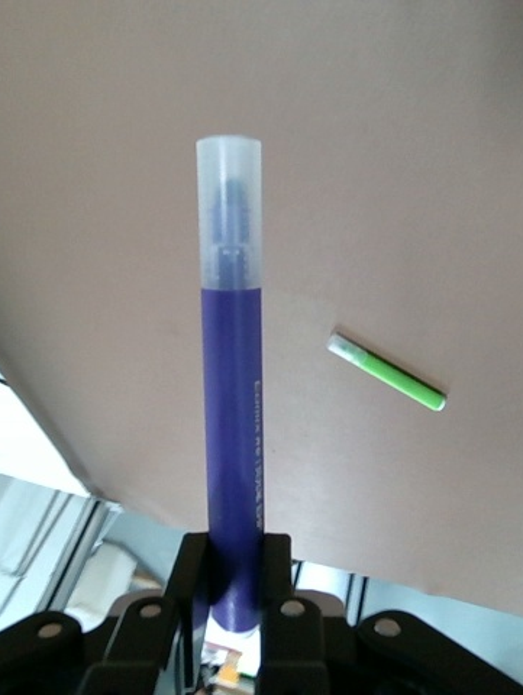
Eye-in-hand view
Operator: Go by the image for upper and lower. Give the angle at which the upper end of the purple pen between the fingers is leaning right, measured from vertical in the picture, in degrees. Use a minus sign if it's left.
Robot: -1
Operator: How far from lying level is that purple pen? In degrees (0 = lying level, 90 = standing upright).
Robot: 42 degrees
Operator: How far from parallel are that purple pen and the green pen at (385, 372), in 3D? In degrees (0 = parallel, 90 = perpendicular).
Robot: 59 degrees
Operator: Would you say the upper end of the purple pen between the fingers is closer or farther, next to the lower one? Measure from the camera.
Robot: closer
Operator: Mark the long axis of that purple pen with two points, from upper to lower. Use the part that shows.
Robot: (228, 136) and (237, 632)
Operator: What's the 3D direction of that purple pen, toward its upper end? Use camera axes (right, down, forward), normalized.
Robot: [-0.01, -0.98, -0.18]
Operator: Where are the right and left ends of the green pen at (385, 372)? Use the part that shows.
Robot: (444, 405) and (329, 339)
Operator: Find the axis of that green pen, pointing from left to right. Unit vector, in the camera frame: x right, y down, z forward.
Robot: [0.86, 0.47, 0.21]
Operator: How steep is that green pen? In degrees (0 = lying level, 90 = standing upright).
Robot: 1 degree
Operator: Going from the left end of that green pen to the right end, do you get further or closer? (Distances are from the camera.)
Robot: further
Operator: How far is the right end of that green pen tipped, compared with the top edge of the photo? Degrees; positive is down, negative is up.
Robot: 30
